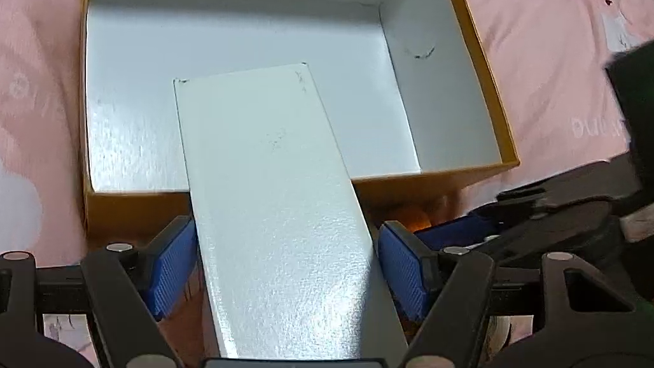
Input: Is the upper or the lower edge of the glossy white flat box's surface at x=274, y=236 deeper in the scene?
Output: Upper.
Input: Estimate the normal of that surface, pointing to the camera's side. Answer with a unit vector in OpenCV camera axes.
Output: x=0.12, y=-0.51, z=-0.85
